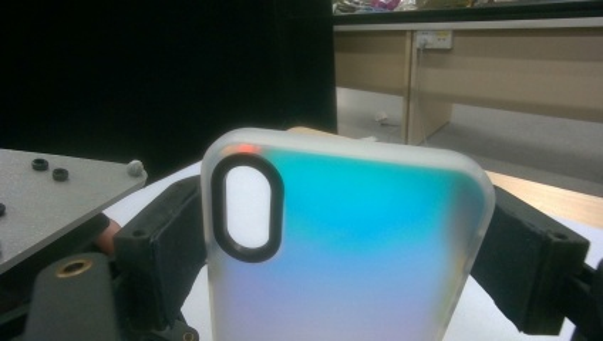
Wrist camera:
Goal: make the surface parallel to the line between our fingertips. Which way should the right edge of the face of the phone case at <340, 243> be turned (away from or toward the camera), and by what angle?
turn it away from the camera by 4°
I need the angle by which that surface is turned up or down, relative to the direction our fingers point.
down by 5°
